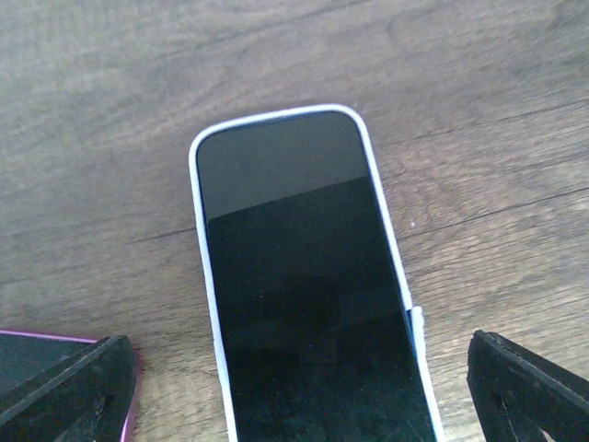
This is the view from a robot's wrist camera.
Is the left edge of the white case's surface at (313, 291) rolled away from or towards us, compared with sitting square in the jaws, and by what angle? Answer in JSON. {"direction": "away", "degrees": 1}
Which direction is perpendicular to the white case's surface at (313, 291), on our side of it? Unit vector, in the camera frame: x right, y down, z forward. x=-0.03, y=-0.21, z=-0.98
